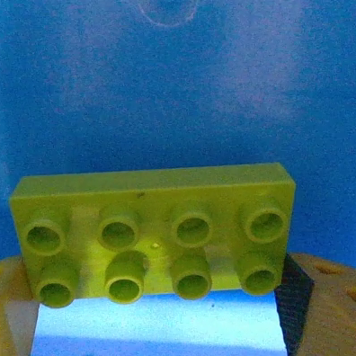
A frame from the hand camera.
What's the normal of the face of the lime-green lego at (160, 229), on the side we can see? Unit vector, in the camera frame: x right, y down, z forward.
x=0.10, y=0.47, z=-0.88

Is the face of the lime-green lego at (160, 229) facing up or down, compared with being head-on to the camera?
Down

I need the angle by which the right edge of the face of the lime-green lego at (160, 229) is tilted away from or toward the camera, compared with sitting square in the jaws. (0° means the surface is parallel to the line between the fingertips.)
2° away

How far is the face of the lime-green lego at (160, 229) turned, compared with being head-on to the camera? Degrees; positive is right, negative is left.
4

